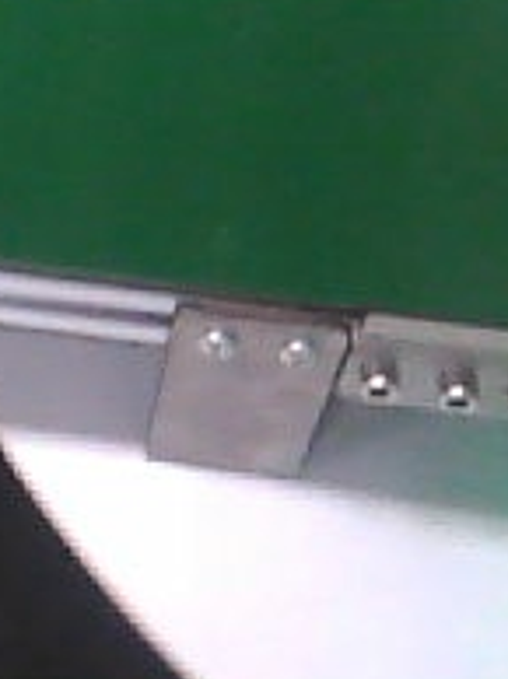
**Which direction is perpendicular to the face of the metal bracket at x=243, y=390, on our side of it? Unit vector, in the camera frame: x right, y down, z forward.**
[-0.01, 0.87, -0.50]

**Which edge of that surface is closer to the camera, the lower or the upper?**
Upper

